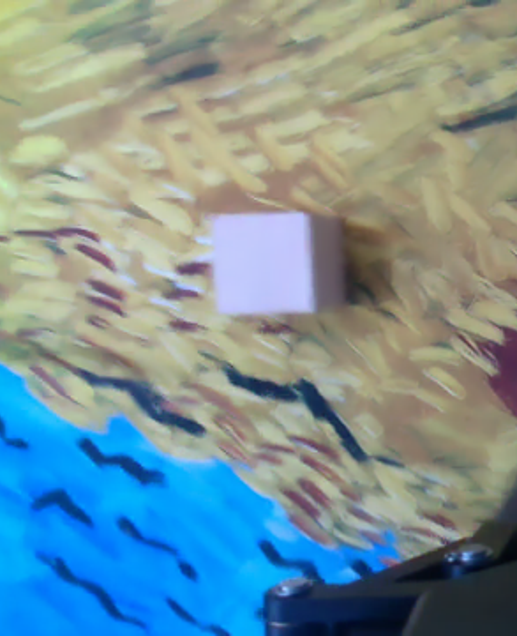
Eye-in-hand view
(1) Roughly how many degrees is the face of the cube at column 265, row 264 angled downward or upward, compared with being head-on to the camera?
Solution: Down by 1°
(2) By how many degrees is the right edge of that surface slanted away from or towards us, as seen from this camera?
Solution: Towards by 22°
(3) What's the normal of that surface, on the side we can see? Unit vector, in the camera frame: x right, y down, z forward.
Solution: (-0.38, 0.08, -0.92)
